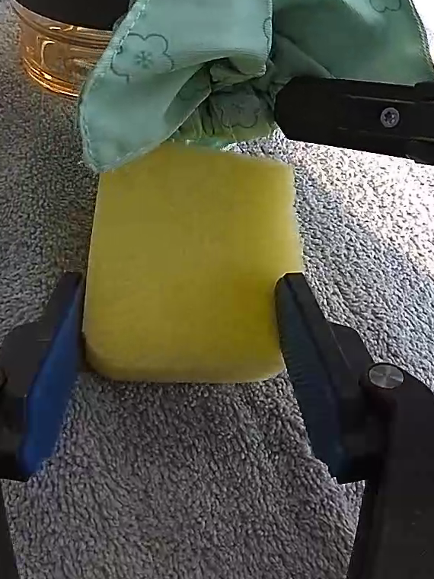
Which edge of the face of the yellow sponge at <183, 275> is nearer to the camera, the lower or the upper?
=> Lower
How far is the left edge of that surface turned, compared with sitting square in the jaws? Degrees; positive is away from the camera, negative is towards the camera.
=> -9
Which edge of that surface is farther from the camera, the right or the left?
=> Right
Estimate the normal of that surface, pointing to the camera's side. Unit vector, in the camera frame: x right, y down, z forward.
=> [0.25, -0.33, -0.91]
